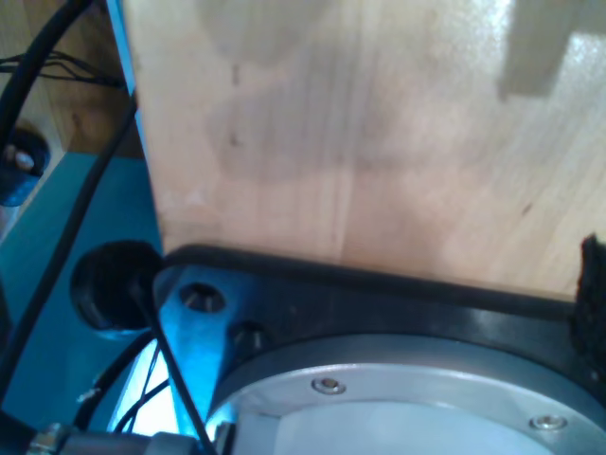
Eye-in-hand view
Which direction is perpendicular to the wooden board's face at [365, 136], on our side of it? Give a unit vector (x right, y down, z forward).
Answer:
x=-0.14, y=0.70, z=-0.70
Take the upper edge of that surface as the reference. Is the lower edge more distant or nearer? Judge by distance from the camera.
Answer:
more distant
